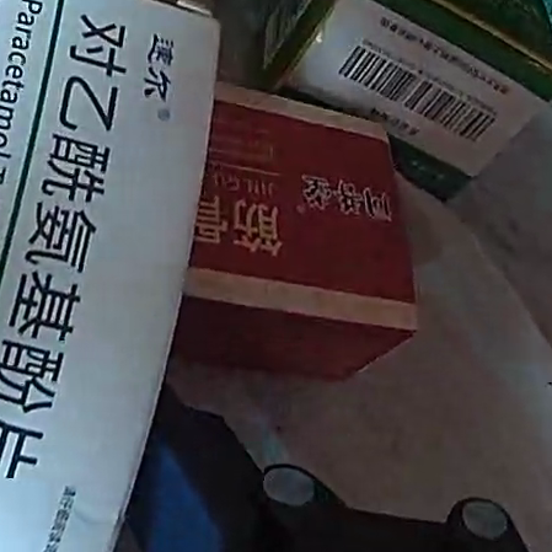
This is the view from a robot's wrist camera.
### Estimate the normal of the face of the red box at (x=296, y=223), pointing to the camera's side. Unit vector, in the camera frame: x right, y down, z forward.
x=0.47, y=-0.39, z=-0.79

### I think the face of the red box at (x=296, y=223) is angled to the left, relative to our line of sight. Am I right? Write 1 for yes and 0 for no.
0

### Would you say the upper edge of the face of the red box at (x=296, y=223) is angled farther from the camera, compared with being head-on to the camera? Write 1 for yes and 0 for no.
1

